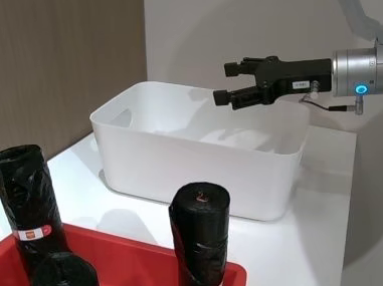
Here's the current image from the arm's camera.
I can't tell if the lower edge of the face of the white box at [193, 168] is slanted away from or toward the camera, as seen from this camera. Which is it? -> Away from the camera.
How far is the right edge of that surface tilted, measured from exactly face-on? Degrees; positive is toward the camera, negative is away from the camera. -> 23
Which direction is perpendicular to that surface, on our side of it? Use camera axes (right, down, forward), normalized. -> (-0.34, 0.48, -0.81)
